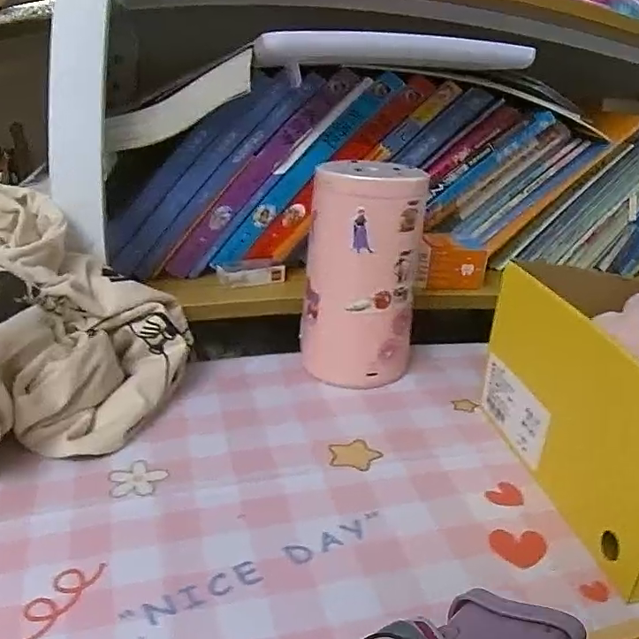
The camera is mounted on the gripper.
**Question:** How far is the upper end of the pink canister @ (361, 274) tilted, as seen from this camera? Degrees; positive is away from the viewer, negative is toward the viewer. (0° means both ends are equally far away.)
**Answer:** -17

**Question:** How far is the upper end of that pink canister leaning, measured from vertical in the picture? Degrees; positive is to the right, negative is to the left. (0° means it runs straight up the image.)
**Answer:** 5

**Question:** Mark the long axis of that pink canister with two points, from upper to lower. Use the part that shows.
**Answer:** (372, 161) and (352, 387)

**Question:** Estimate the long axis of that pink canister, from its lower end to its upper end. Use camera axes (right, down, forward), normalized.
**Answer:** [0.03, -0.93, -0.36]

